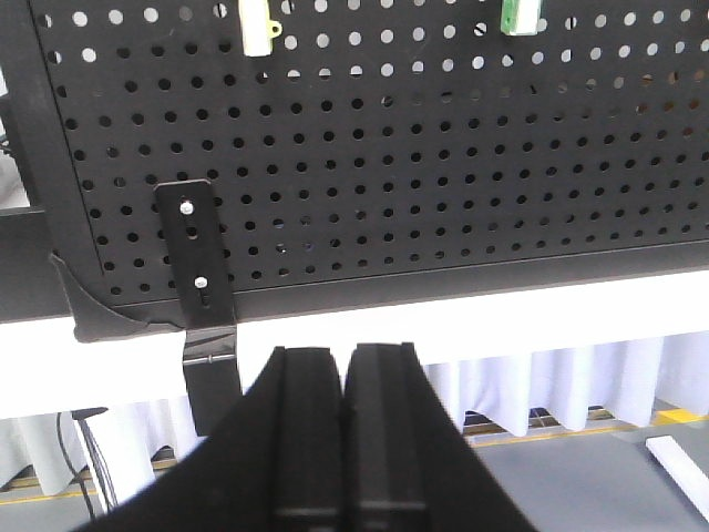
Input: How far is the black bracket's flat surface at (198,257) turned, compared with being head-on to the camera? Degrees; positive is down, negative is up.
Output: 26
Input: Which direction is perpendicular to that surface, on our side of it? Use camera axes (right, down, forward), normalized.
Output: x=0.17, y=0.45, z=-0.88
